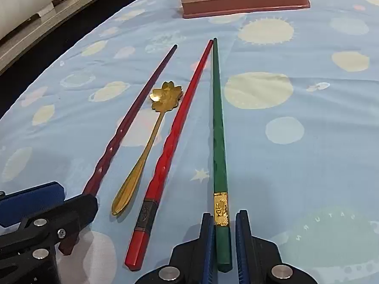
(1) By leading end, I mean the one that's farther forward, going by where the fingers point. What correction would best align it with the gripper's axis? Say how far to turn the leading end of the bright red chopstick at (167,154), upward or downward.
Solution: Turn it 35° downward
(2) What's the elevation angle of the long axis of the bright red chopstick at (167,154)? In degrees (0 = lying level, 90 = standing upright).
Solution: 1°
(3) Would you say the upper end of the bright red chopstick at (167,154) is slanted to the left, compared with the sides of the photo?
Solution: No
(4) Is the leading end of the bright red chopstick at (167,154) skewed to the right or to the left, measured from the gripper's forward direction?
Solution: To the right
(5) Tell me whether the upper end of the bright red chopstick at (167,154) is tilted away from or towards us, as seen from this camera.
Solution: Away from us
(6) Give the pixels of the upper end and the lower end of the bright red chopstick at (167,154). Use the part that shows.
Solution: (211,39) and (131,270)
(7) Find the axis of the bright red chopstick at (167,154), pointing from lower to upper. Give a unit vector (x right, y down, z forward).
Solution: x=0.21, y=-0.72, z=0.66
